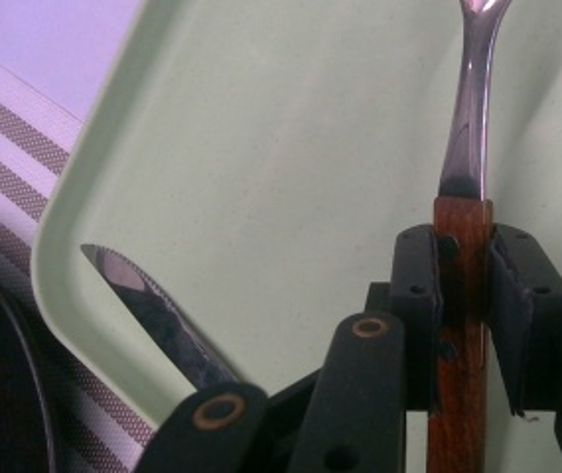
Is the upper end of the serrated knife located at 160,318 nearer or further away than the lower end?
further away
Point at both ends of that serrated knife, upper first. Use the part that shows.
92,239 and 223,390
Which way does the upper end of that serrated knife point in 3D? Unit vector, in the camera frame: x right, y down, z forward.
x=-0.63, y=-0.63, z=0.45
